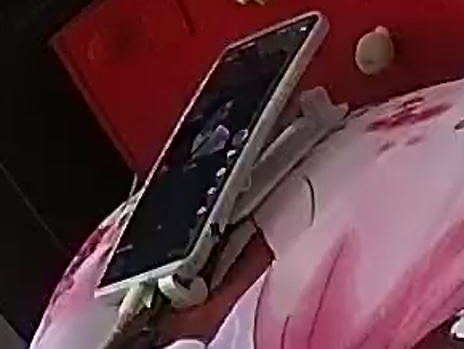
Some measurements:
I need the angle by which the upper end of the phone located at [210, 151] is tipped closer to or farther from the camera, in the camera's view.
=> 30° farther.
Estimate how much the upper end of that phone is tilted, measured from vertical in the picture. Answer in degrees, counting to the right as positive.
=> 31
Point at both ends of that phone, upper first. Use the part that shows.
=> [308, 7] and [126, 304]
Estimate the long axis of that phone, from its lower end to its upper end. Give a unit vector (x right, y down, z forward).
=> x=0.42, y=-0.77, z=0.47
